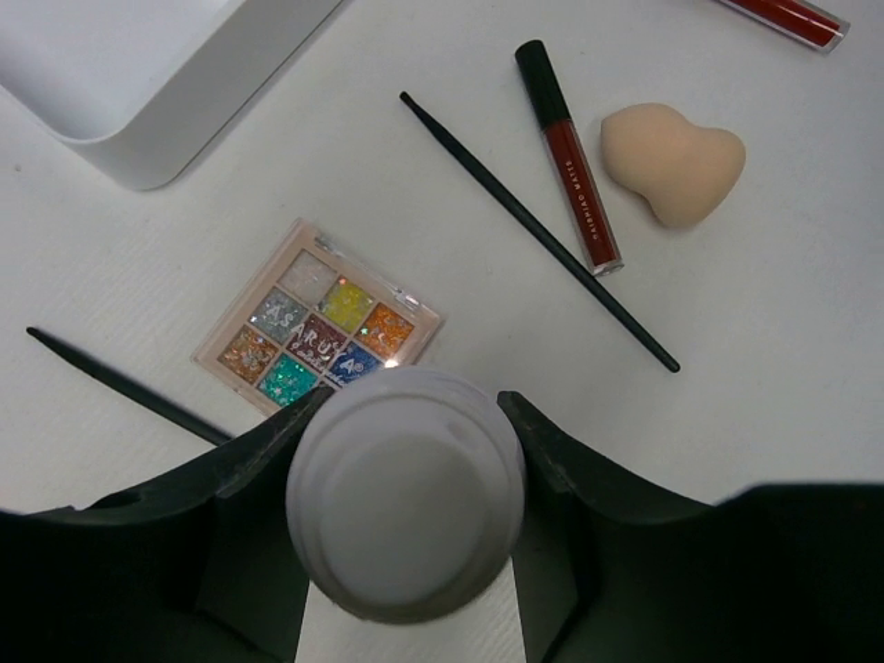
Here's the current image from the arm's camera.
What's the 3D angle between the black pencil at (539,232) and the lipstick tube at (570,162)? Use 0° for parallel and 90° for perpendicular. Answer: 26°
